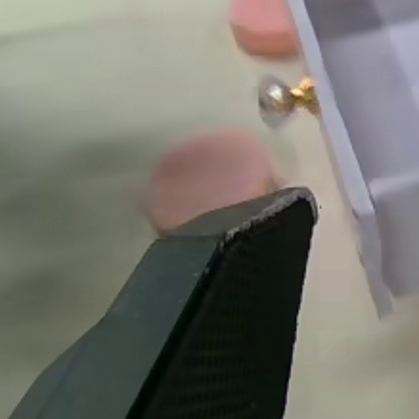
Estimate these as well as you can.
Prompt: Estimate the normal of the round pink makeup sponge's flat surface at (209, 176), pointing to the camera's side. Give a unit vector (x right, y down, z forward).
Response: (-0.27, -0.64, -0.72)

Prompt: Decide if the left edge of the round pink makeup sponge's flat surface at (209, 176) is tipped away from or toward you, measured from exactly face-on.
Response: away

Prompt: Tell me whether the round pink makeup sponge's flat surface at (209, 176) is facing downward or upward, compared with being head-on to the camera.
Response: up

